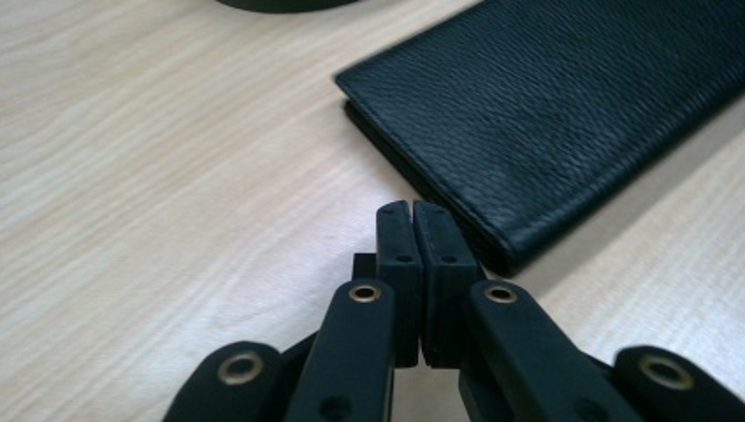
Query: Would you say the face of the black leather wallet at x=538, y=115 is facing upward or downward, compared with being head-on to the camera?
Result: upward
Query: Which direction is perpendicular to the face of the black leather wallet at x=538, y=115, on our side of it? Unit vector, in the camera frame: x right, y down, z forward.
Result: x=-0.07, y=-0.49, z=-0.87
